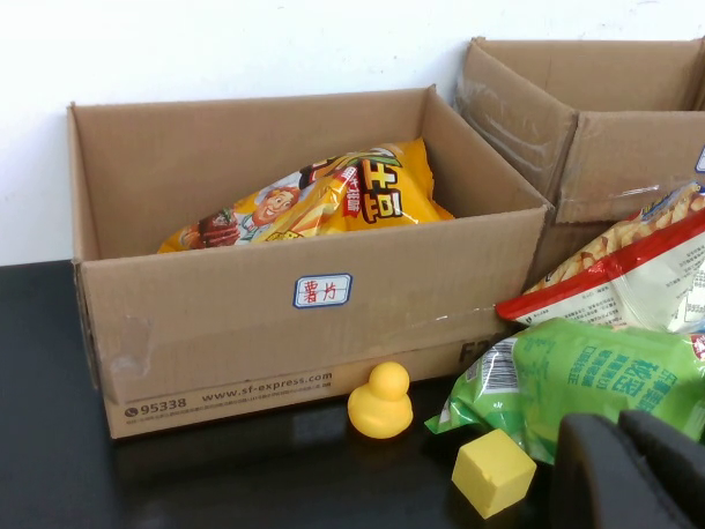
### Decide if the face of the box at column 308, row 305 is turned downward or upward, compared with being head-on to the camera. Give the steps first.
Normal (right, down, forward): (0.35, 0.59, -0.73)
Result: down

